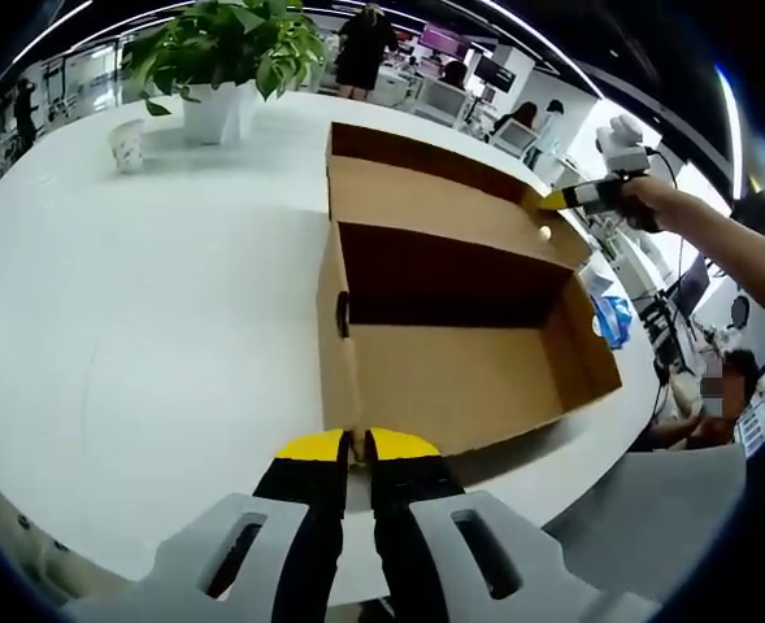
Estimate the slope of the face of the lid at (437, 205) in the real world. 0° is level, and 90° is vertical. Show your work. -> Normal (right, down, forward): (0.29, -0.53, -0.79)
Up: (0.32, -0.55, -0.77)
Result: 2°
